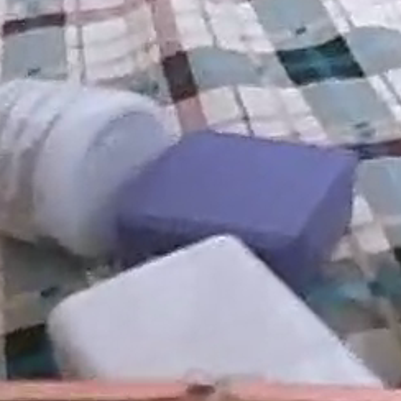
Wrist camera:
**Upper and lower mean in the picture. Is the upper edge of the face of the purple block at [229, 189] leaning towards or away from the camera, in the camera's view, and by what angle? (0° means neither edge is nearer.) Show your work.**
Normal (right, down, forward): [-0.08, -0.82, -0.56]
Result: 56 deg away from the camera

